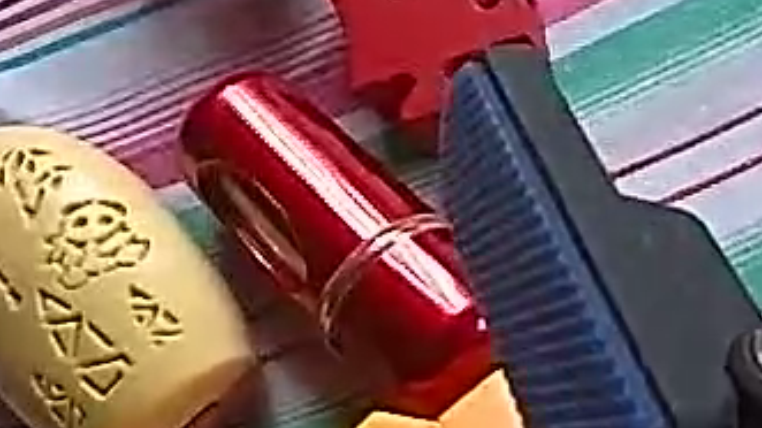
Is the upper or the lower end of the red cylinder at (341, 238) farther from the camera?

Upper

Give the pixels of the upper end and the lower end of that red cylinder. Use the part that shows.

(213, 88) and (471, 387)

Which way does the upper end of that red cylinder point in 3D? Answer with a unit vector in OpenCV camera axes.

[-0.56, -0.63, 0.54]

